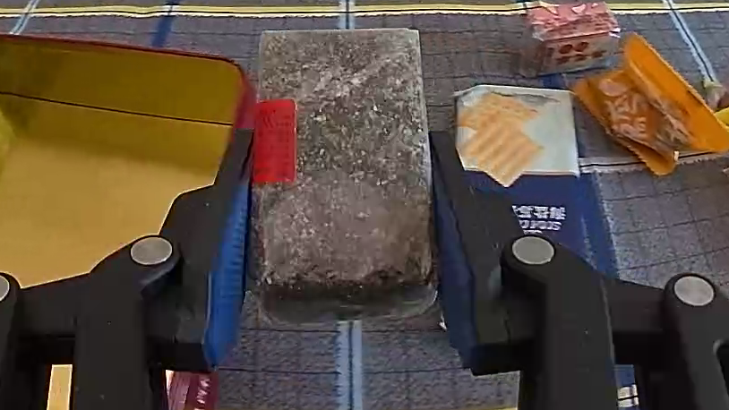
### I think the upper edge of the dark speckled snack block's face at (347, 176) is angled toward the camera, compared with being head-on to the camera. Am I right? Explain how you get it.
Normal (right, down, forward): [0.01, -0.23, -0.97]
Result: no

